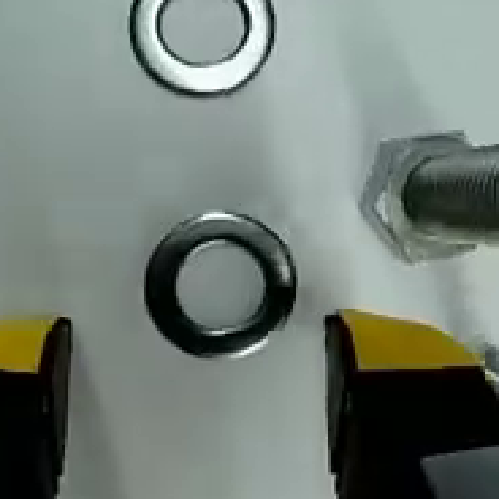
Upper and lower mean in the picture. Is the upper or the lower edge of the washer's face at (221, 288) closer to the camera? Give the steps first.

Normal (right, down, forward): (0.09, 0.10, -0.99)
Result: upper

